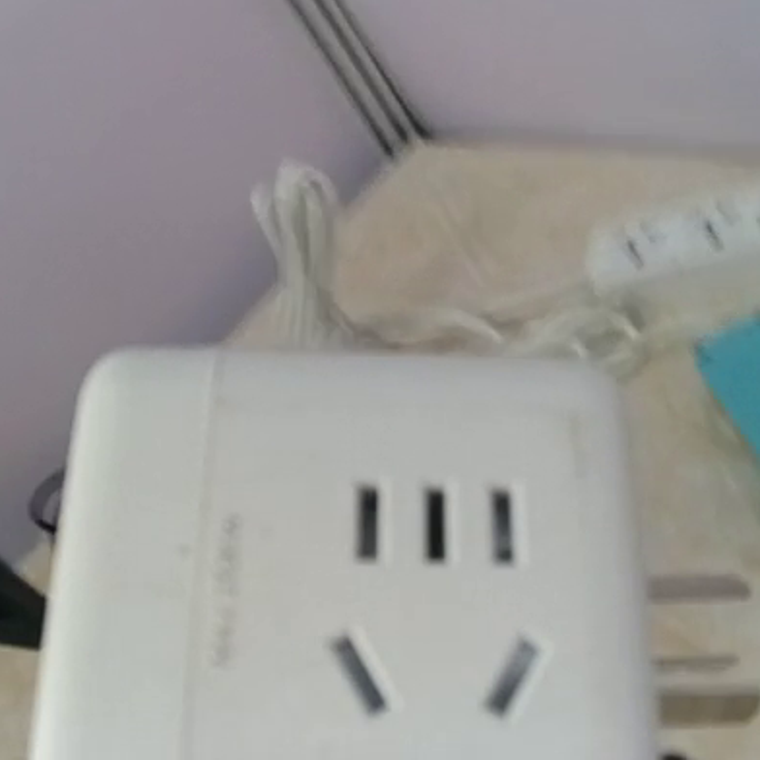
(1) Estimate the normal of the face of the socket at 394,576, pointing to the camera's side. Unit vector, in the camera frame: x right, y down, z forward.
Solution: [0.09, -0.50, -0.86]
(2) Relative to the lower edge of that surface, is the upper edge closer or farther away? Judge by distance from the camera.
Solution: farther away
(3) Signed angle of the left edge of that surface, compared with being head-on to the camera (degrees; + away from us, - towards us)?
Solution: -6
